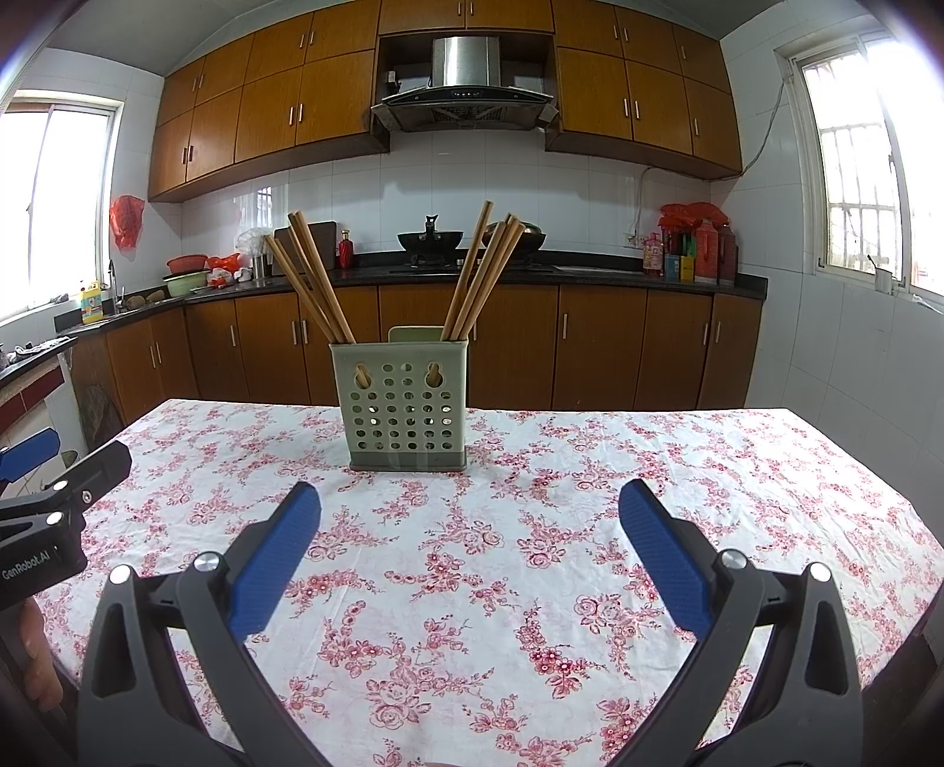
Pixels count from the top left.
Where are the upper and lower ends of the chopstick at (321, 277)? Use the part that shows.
(294, 211) and (352, 344)
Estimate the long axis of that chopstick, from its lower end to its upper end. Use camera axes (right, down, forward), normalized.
x=-0.28, y=-0.81, z=-0.51
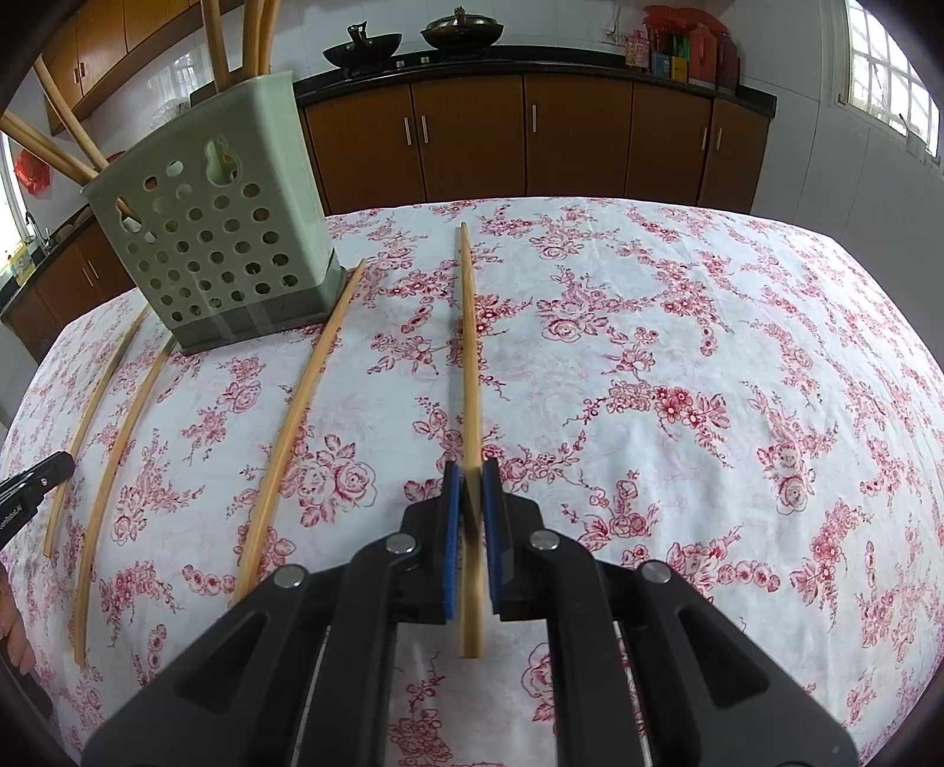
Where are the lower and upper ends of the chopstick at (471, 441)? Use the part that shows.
(474, 657) and (467, 222)
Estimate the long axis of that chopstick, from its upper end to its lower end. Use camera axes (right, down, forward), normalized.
x=0.02, y=0.77, z=-0.64
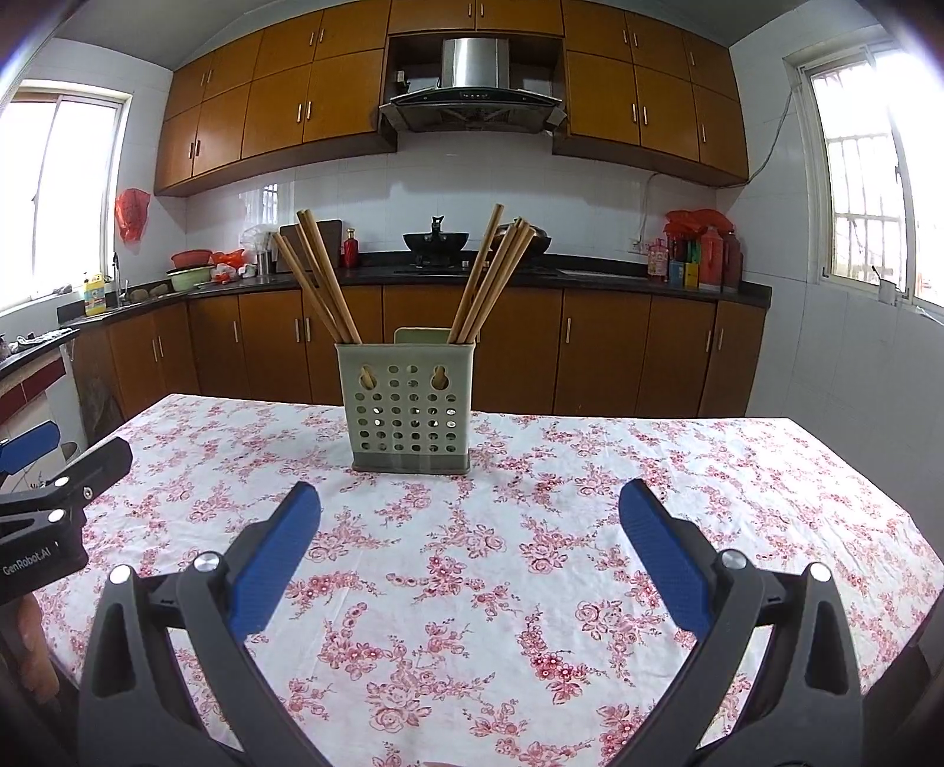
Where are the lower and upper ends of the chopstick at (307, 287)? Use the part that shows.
(341, 342) and (276, 231)
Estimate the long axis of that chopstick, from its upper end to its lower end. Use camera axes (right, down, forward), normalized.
x=0.36, y=0.75, z=0.55
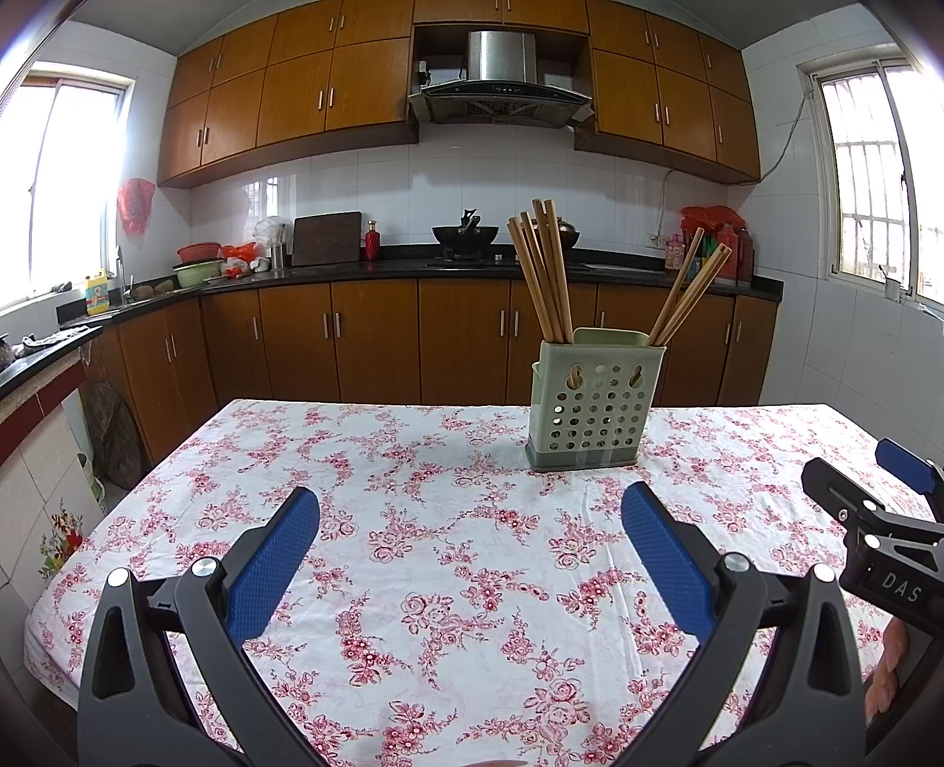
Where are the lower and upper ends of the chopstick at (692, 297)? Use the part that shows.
(655, 348) and (725, 245)
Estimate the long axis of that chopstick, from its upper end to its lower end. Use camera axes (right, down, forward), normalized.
x=-0.37, y=0.71, z=0.61
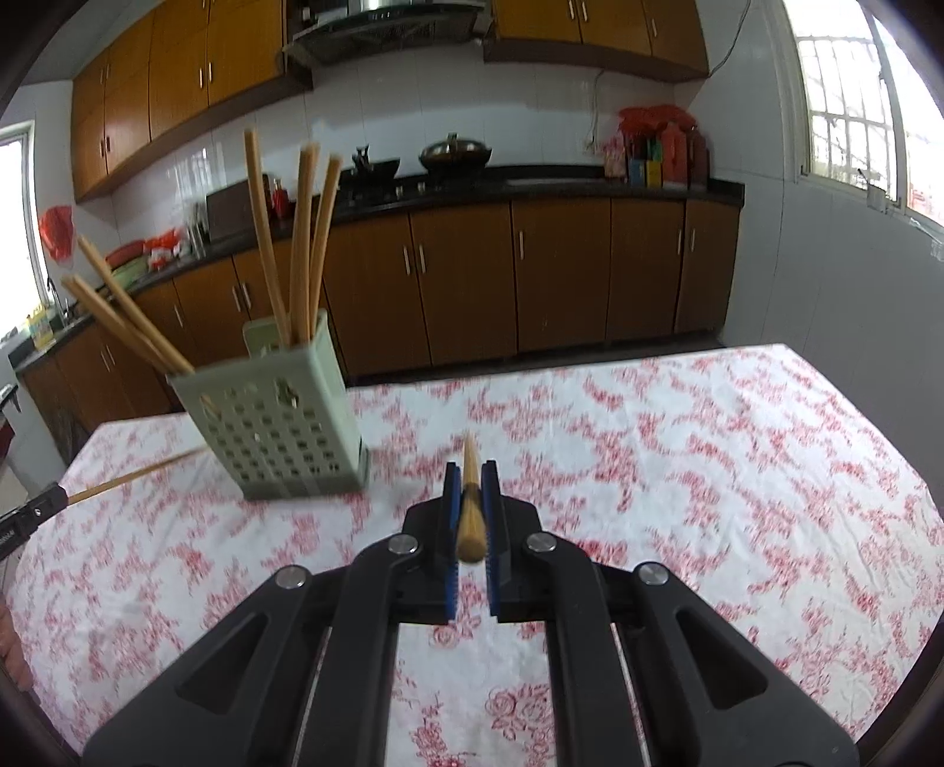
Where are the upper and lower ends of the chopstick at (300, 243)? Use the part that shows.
(311, 144) and (299, 343)
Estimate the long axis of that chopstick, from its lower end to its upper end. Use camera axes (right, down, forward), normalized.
x=0.34, y=-0.58, z=-0.74
